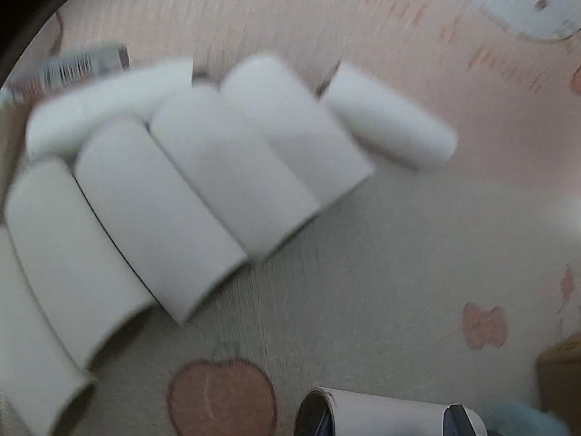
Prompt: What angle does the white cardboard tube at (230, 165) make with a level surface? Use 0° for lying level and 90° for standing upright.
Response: 5 degrees.

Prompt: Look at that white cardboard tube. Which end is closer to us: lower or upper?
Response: Lower.

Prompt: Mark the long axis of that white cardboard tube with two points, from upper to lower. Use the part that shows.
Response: (171, 98) and (292, 234)

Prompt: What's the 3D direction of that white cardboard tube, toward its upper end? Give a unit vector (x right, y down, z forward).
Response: [-0.66, -0.74, 0.07]

